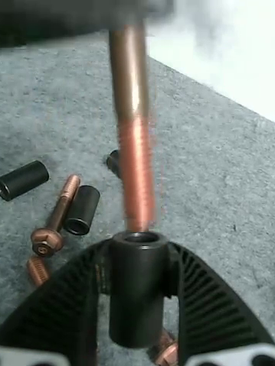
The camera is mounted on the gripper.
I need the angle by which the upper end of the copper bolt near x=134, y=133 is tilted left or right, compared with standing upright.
Left by 23°

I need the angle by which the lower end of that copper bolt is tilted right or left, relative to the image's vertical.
Right by 4°

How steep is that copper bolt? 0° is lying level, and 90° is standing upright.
51°

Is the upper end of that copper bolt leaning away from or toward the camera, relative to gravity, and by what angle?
Away by 35°

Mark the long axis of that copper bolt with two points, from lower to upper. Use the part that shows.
x=141, y=231 and x=126, y=25

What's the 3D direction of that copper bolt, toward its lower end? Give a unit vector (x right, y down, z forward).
[0.07, 0.99, 0.13]

